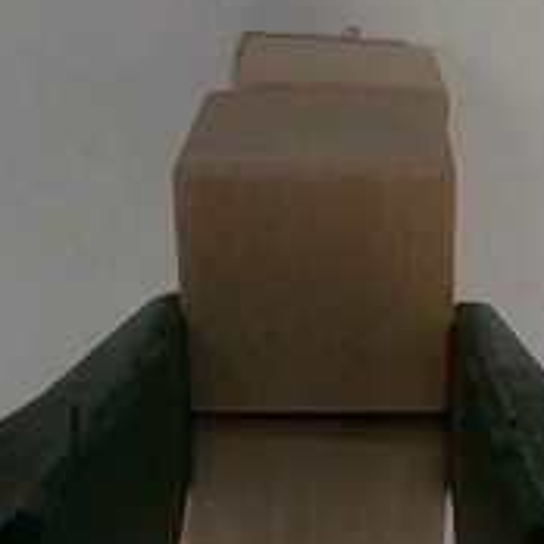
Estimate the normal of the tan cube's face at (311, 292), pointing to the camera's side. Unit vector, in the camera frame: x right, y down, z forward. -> [-0.07, 0.38, -0.92]
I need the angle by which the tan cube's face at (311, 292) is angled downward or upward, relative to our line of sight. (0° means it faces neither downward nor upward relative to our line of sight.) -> 24 degrees down.
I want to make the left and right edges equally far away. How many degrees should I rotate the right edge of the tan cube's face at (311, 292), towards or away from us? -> Turn it 2 degrees away from us.
